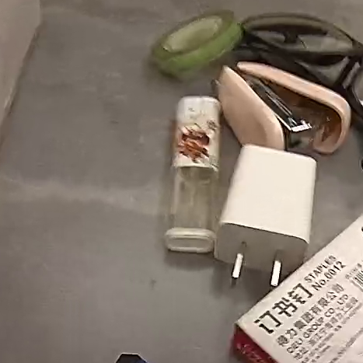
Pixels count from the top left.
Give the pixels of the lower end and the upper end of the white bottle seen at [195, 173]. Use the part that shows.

[191, 252] and [201, 96]

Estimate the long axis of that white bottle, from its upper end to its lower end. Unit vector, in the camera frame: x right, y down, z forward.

x=-0.06, y=0.83, z=-0.56

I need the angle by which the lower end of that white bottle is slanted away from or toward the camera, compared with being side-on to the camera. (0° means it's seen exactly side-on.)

toward by 36°

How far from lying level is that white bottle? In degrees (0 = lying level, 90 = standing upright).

10°

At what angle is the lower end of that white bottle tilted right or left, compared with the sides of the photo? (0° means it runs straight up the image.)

left by 4°

